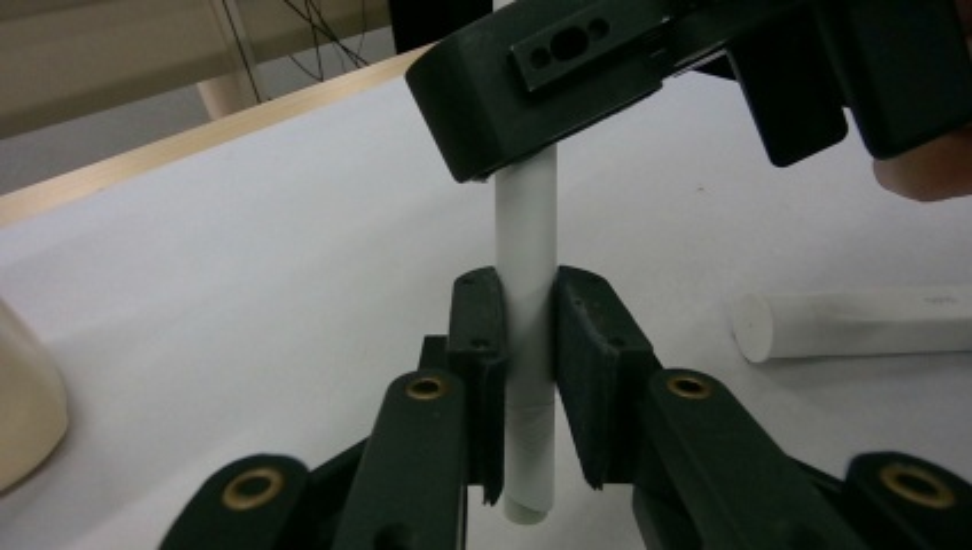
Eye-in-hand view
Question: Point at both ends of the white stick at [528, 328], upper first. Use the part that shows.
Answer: [524, 146] and [532, 524]

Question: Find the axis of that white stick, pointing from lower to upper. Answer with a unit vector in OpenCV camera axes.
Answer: x=-0.04, y=-0.98, z=-0.19

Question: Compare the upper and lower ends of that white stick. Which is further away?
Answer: the lower end

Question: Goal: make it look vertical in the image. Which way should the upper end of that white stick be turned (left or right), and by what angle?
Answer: turn it 1 degree right

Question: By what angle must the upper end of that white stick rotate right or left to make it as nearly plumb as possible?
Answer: turn it 2 degrees right

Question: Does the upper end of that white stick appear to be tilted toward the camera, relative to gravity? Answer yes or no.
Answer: no

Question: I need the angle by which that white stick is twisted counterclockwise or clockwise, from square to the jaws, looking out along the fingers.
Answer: 2 degrees counterclockwise

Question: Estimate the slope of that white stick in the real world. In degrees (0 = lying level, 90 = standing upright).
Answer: 59 degrees

